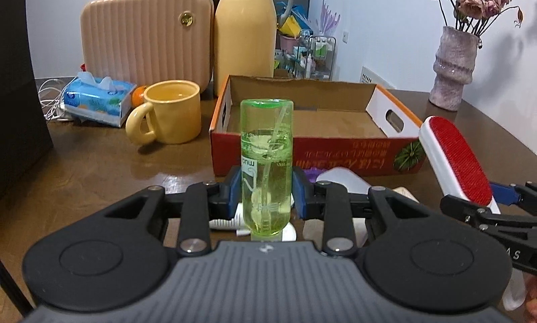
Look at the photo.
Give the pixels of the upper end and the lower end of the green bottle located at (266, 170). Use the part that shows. (267, 99) and (266, 240)
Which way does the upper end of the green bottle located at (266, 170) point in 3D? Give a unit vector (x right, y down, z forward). [0.00, -0.96, -0.27]
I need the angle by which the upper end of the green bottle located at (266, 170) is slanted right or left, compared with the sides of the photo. 0°.
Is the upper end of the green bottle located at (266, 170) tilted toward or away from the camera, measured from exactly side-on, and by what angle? Toward by 19°.
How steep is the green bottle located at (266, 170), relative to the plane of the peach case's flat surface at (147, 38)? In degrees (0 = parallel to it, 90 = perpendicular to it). 22°.
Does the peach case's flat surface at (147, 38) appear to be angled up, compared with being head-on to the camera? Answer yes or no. No.
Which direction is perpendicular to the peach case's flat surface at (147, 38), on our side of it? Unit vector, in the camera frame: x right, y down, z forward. [0.15, 0.61, -0.78]
